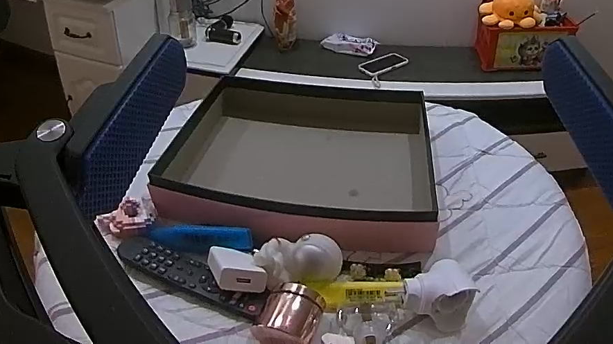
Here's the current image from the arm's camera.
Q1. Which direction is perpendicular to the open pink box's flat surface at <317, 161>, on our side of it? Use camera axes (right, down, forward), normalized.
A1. [-0.02, -0.75, -0.66]

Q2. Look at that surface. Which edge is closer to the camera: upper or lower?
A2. The lower edge

